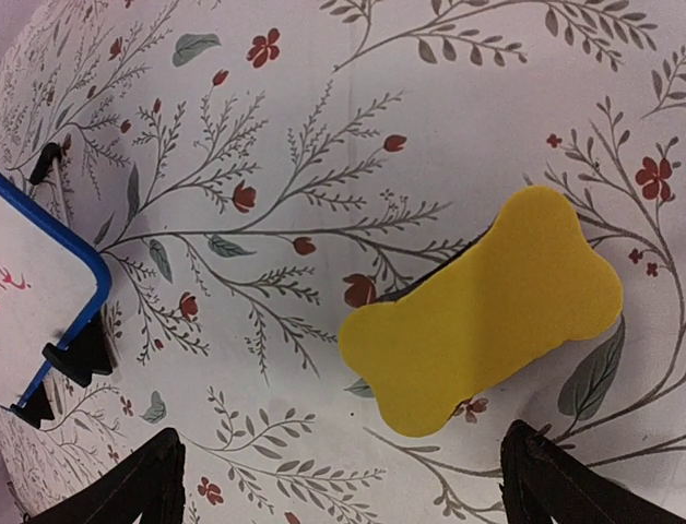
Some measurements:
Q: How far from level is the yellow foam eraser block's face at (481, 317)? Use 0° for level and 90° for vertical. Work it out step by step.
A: Normal (right, down, forward): x=-0.41, y=0.02, z=-0.91
Up: x=-0.40, y=0.04, z=-0.91
Result: 1 degree
